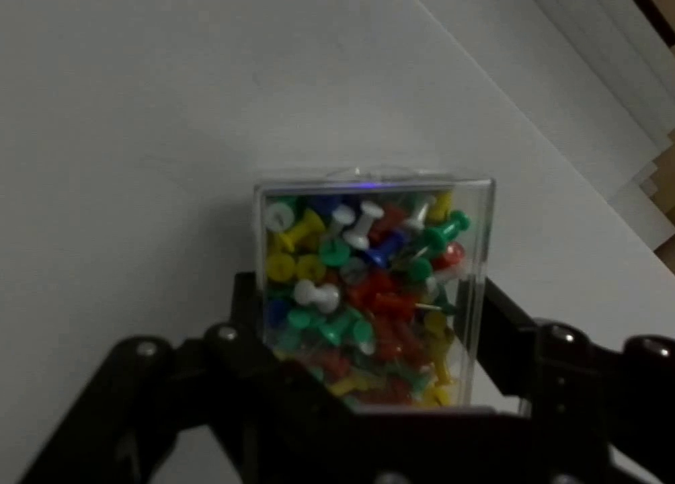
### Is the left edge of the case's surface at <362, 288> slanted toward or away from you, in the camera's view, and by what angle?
toward me by 9°

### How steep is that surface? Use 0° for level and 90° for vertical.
10°

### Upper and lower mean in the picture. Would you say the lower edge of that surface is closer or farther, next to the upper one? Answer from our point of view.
farther

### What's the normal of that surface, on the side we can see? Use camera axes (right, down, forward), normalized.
x=0.10, y=0.25, z=-0.96

